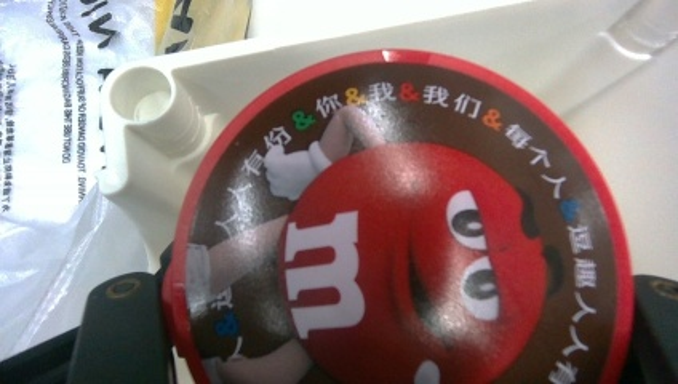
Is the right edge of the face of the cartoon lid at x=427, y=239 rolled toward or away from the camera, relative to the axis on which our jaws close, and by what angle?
toward the camera by 1°
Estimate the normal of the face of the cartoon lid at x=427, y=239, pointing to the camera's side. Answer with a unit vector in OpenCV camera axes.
[-0.01, -0.11, -0.99]
